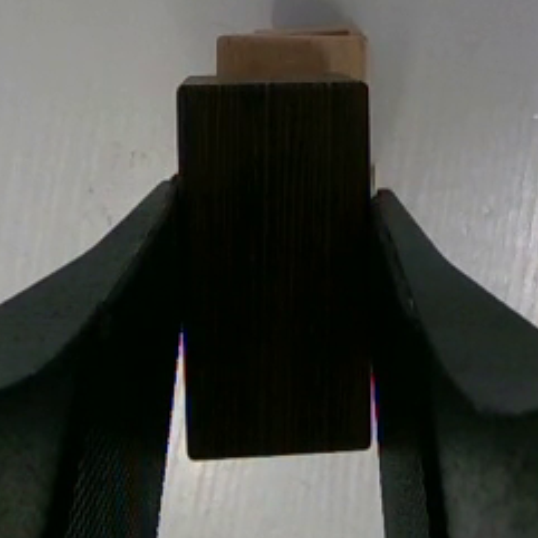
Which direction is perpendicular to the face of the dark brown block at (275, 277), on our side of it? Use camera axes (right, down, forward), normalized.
x=0.03, y=0.25, z=-0.97

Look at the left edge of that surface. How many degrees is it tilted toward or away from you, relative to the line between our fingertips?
5° toward

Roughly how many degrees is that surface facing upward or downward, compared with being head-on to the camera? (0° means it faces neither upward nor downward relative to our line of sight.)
15° down

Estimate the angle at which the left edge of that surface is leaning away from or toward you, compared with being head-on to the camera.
2° toward

